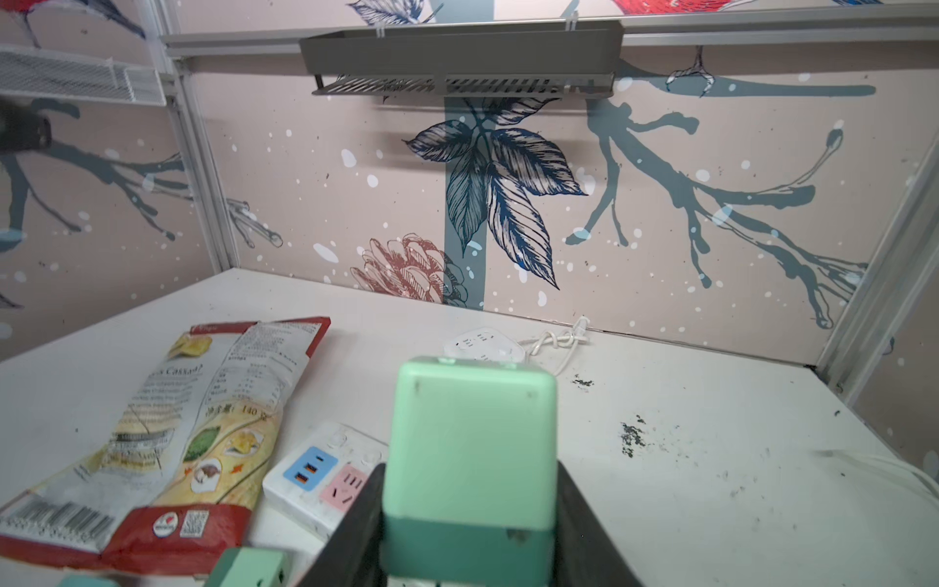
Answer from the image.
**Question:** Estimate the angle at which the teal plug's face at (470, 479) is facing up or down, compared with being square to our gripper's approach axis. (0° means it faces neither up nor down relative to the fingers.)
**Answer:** up by 35°

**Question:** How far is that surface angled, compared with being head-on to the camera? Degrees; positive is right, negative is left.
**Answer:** -2

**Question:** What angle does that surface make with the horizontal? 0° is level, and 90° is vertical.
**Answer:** 57°

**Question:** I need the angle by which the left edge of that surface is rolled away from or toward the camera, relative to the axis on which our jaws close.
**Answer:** away from the camera by 3°

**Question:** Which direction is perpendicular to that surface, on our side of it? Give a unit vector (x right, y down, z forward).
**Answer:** x=-0.04, y=-0.13, z=-0.99

